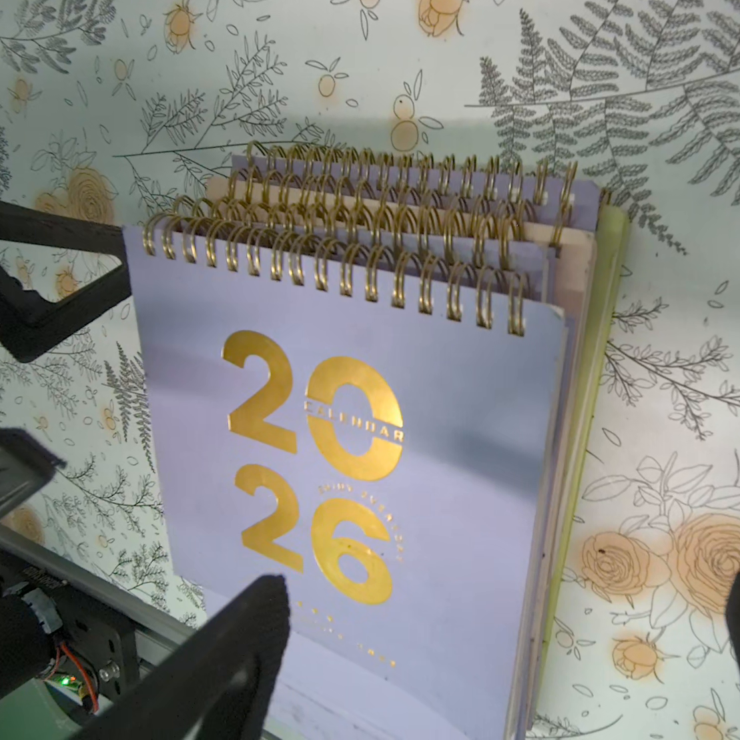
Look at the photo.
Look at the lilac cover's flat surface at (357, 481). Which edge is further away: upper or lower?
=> the lower edge
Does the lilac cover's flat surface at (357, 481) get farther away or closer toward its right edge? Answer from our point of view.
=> closer
